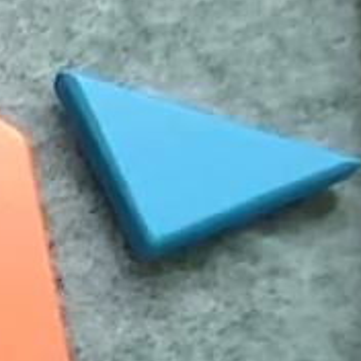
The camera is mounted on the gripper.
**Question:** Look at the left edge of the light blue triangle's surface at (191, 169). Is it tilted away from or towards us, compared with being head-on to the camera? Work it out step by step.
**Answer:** Normal (right, down, forward): [0.24, -0.38, -0.90]
Result: towards us

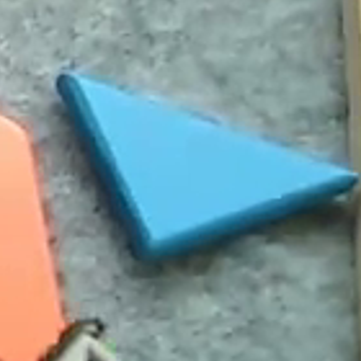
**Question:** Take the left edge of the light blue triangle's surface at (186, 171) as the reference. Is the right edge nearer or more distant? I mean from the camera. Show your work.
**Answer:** Normal (right, down, forward): [0.20, -0.36, -0.91]
Result: more distant

